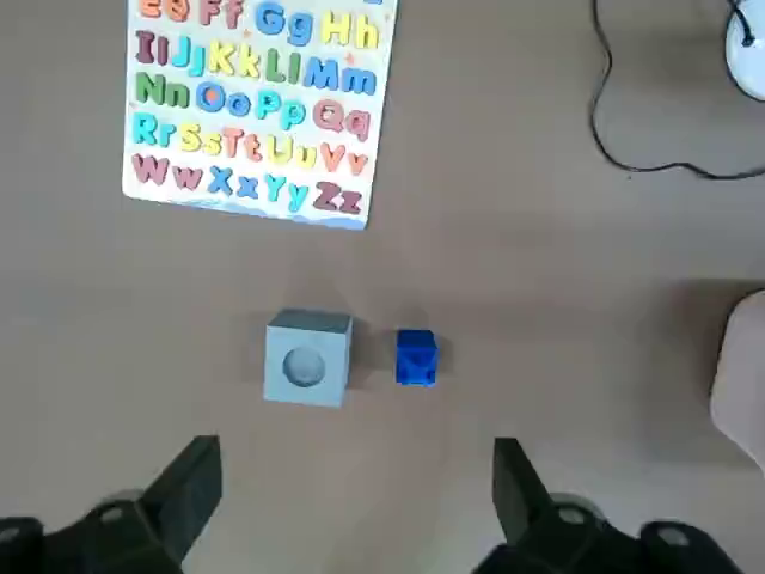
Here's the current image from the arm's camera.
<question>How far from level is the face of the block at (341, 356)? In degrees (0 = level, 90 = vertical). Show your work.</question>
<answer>Normal (right, down, forward): (-0.03, 0.19, -0.98)
Up: (-0.03, 0.21, -0.98)
Result: 1 degree.</answer>
